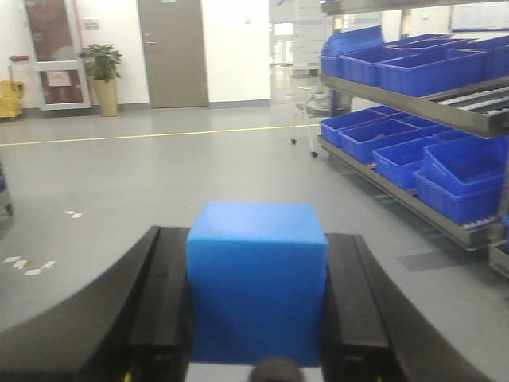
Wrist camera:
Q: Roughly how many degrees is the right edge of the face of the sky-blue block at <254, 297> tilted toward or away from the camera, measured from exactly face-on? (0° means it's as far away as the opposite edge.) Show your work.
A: Normal (right, down, forward): x=-0.07, y=0.37, z=-0.93
Result: Toward by 5°
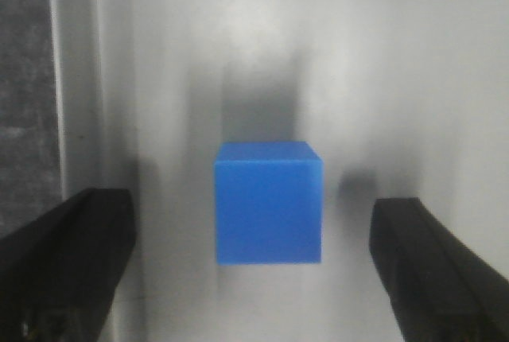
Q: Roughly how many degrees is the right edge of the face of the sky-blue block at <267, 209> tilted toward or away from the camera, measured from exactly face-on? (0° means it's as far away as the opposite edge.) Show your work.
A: Normal (right, down, forward): x=0.02, y=0.19, z=-0.98
Result: Away by 3°
